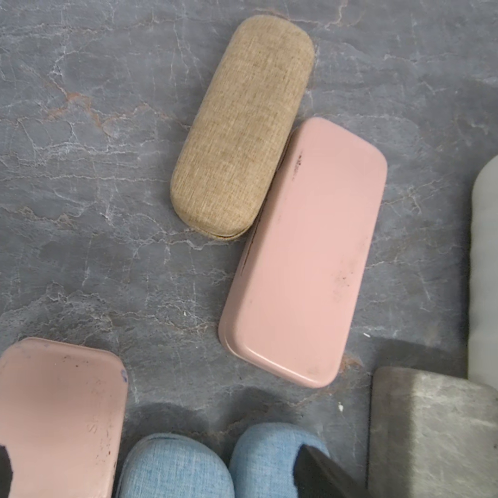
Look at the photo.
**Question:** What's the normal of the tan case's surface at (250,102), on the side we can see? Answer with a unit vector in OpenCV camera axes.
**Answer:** (0.29, -0.33, -0.90)

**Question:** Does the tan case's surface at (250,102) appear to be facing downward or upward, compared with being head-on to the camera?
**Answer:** Up

